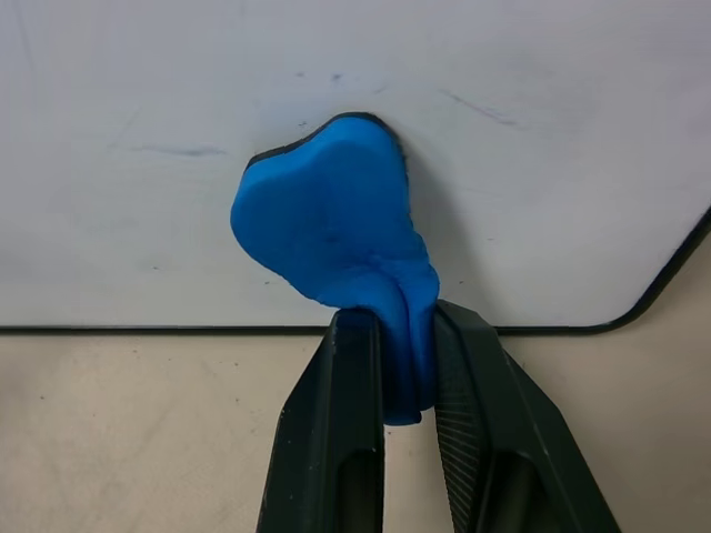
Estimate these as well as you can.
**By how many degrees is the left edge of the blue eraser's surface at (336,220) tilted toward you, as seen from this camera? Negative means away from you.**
2

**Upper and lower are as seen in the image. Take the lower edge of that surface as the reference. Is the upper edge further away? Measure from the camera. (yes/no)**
No.

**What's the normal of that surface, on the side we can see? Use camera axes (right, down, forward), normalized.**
[0.06, 0.48, -0.87]

